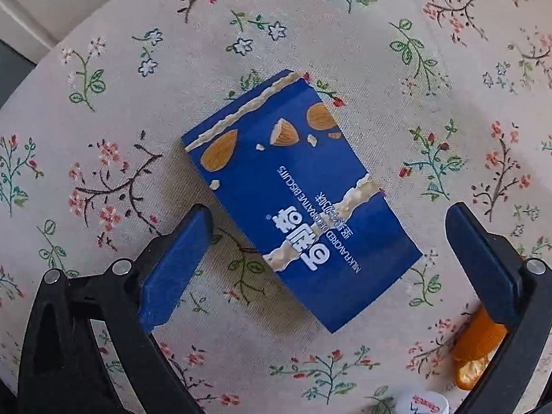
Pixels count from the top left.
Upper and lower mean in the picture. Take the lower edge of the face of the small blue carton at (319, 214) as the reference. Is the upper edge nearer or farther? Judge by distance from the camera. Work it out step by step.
Normal (right, down, forward): x=0.12, y=0.12, z=-0.99
Result: Nearer
